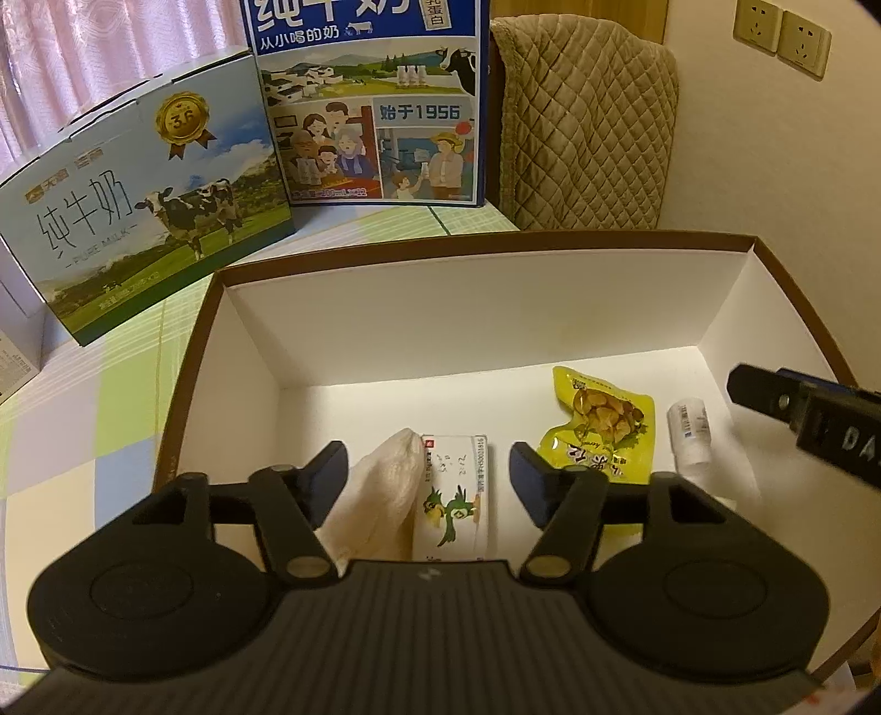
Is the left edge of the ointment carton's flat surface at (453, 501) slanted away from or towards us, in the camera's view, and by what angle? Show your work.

Normal (right, down, forward): x=0.00, y=-0.60, z=-0.80
Result: towards us by 2 deg

